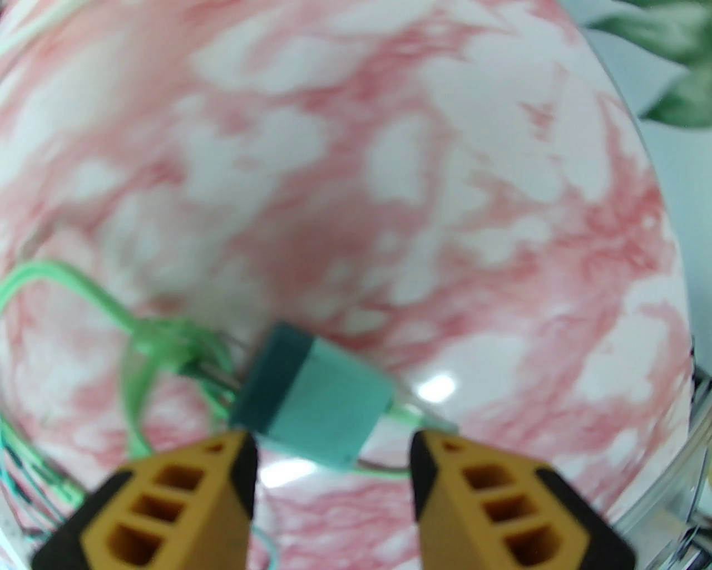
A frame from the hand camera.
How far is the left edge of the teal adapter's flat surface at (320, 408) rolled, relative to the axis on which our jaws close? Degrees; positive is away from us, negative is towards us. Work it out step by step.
Normal (right, down, forward): x=0.26, y=0.08, z=-0.96
Line between the fingertips: x=1.00, y=-0.01, z=0.06
Result: -12
